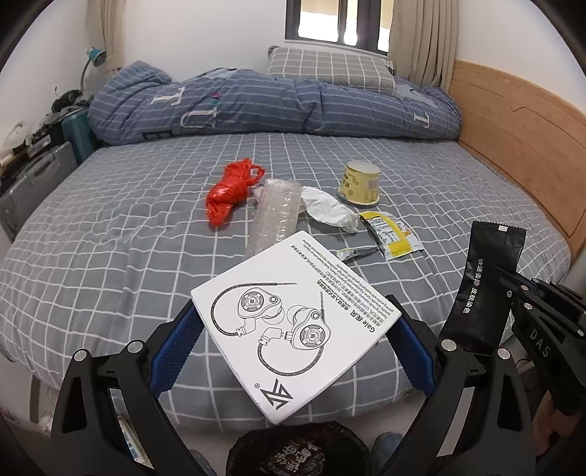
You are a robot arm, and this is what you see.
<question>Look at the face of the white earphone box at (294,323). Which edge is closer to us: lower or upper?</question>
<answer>lower</answer>
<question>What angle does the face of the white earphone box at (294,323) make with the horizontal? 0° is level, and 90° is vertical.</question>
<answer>6 deg</answer>
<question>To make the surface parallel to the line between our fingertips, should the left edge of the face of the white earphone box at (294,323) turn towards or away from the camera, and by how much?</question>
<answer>turn it towards the camera by 2 deg</answer>
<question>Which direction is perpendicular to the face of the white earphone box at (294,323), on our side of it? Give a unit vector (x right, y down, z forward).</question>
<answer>x=-0.01, y=-0.70, z=-0.71</answer>
